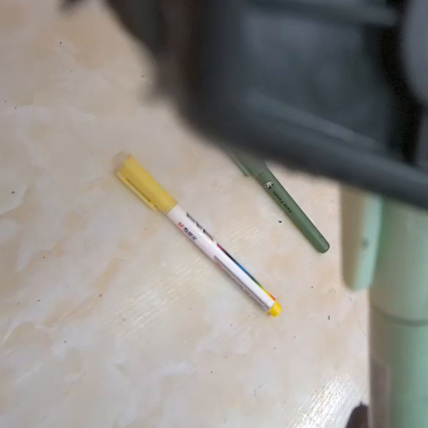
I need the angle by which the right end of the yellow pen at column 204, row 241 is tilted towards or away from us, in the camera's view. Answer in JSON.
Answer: {"direction": "away", "degrees": 3}
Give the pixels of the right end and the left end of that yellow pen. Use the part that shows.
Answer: column 280, row 312 and column 120, row 163
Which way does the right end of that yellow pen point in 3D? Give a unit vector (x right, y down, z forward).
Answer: [0.72, 0.70, 0.02]
